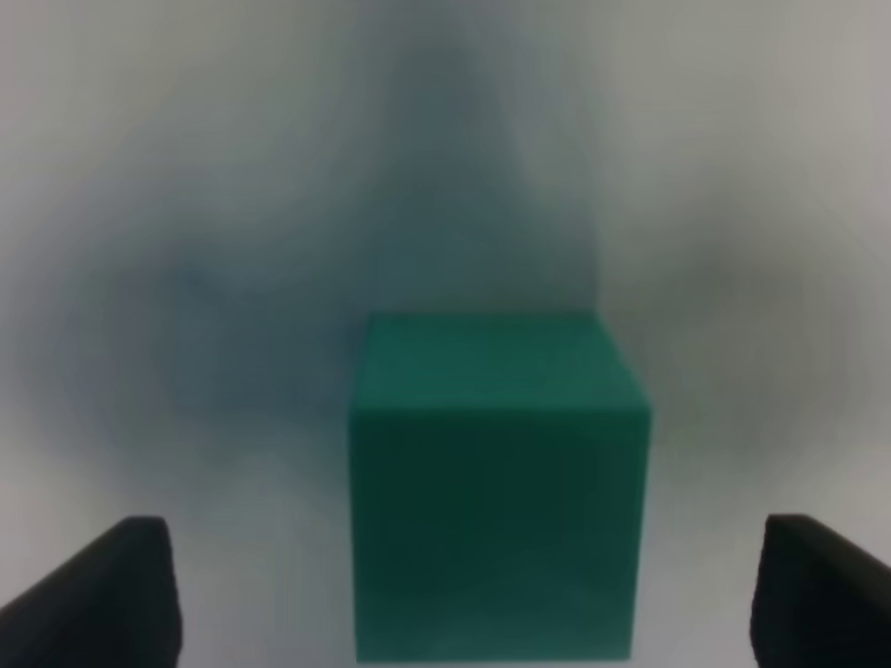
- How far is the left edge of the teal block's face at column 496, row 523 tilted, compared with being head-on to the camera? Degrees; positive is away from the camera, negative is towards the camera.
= -4
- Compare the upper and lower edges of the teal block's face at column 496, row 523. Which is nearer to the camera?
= The upper edge
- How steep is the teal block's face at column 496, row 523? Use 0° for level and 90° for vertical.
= 1°
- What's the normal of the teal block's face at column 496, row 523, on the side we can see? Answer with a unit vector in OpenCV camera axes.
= [0.00, 0.29, -0.96]
